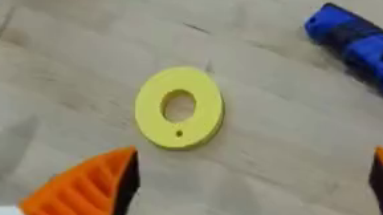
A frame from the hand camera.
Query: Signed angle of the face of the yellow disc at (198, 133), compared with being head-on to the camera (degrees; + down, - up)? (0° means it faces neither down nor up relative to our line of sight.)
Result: -20
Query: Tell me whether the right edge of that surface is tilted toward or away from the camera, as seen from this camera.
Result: toward
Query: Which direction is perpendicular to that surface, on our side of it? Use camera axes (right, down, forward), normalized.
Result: [-0.18, -0.39, -0.90]
